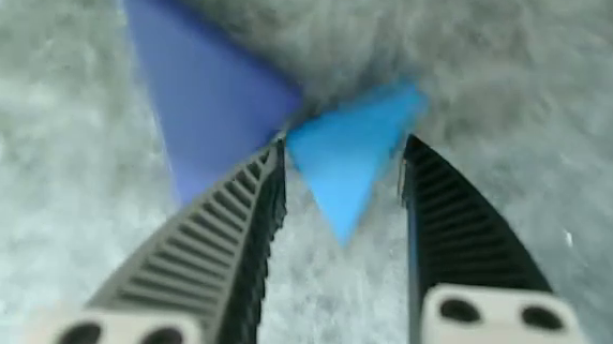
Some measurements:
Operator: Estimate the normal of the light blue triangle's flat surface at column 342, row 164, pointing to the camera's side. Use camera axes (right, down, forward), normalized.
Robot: x=-0.20, y=0.33, z=-0.92
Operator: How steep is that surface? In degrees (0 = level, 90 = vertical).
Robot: 15 deg.
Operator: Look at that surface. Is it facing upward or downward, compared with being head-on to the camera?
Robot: Down.
